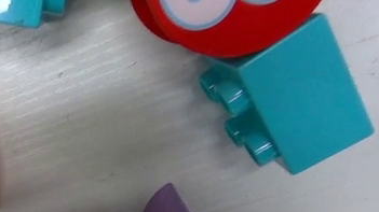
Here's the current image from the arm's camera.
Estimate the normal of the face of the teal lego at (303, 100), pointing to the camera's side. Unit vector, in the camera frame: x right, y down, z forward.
x=0.22, y=0.22, z=-0.95
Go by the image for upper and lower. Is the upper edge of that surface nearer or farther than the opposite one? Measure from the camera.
Nearer
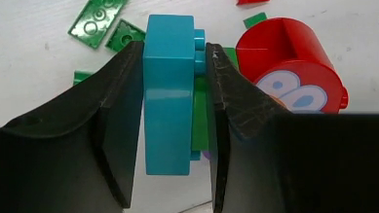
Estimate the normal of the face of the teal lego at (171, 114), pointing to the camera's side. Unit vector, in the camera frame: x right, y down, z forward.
x=0.02, y=0.65, z=-0.76
